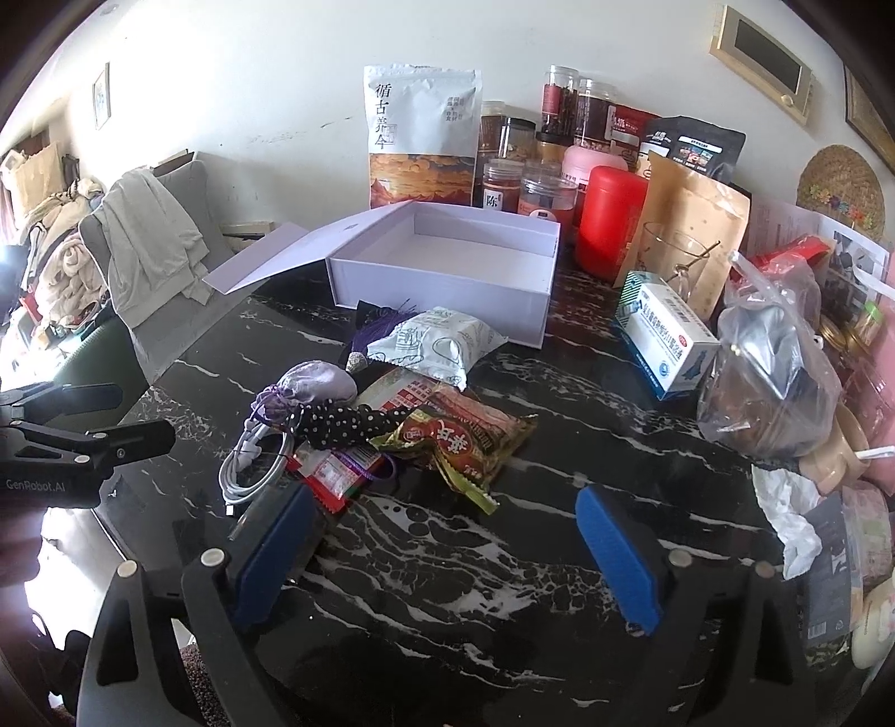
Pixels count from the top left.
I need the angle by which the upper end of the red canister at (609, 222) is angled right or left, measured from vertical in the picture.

14° right

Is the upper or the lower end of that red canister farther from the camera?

Lower

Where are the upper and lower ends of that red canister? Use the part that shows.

(621, 169) and (594, 276)

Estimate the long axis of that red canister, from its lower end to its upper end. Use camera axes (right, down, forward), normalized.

[0.05, -0.75, -0.66]

